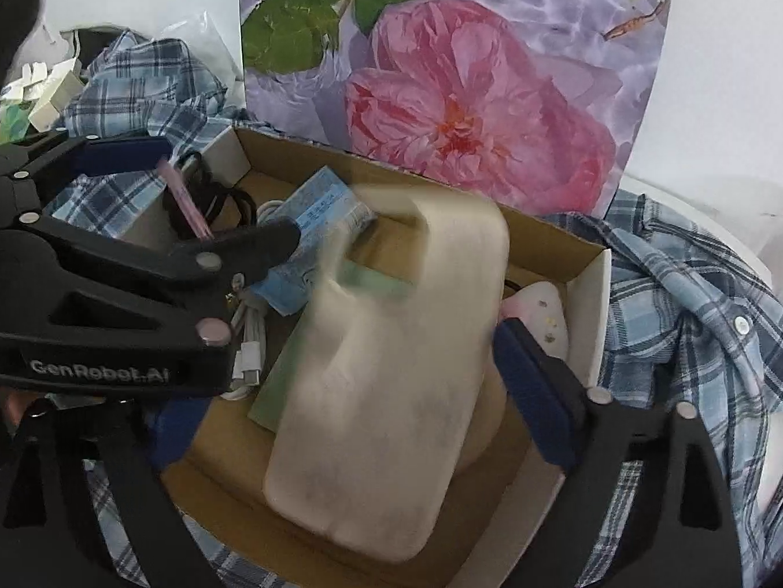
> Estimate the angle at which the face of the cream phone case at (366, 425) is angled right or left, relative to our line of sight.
Left by 14°.
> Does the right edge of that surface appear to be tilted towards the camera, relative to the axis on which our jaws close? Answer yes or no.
Yes.
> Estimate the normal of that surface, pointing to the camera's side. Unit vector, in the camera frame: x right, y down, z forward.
(-0.18, -0.31, -0.93)
